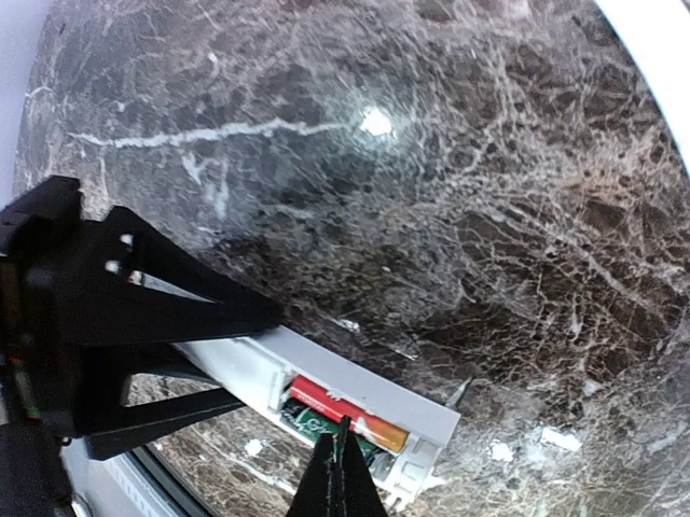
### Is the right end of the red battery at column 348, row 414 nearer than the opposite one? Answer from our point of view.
yes

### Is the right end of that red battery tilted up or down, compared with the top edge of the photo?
down

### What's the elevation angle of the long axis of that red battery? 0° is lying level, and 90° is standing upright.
2 degrees

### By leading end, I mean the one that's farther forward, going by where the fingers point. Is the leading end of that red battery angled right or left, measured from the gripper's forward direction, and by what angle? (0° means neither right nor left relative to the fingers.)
59 degrees left

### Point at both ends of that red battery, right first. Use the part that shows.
column 404, row 443 and column 292, row 383

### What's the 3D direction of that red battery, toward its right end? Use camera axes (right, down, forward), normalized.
x=0.86, y=0.35, z=-0.38

